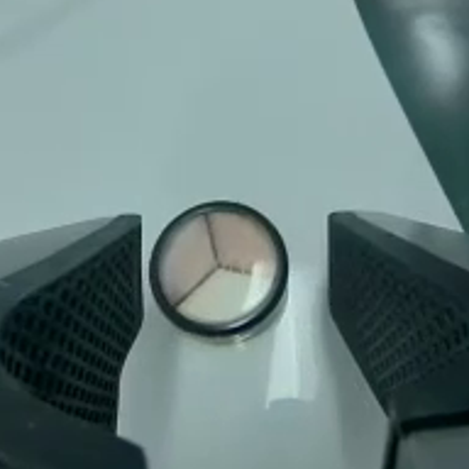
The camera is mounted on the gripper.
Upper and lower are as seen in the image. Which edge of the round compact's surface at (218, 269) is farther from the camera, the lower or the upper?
upper

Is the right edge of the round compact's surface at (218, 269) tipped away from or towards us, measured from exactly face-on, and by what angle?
towards by 9 degrees

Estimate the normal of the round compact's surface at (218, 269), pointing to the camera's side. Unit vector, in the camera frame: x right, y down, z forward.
[-0.12, -0.36, -0.93]

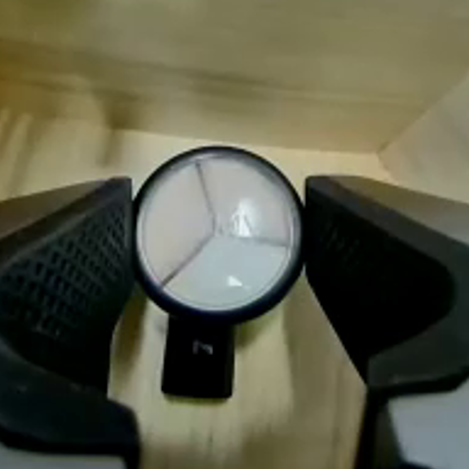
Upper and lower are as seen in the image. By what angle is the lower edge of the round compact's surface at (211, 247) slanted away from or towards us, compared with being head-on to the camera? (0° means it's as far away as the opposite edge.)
away by 3 degrees

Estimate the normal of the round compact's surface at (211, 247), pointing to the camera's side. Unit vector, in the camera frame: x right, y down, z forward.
[0.04, 0.02, -1.00]

